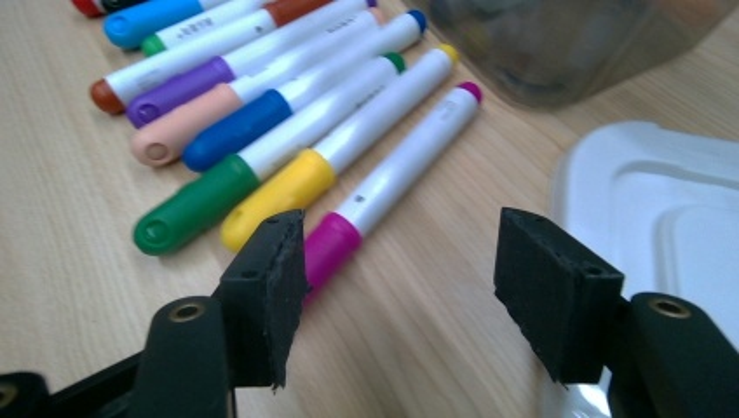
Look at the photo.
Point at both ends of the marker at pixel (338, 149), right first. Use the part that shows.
(457, 53) and (223, 242)
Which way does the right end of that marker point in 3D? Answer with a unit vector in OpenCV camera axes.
x=0.66, y=-0.63, z=0.40
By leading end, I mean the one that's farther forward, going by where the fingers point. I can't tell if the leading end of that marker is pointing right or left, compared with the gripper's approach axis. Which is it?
right
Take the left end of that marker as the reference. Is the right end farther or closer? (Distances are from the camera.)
farther
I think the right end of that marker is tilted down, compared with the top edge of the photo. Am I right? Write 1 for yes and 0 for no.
0
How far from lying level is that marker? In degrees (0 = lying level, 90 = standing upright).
3 deg
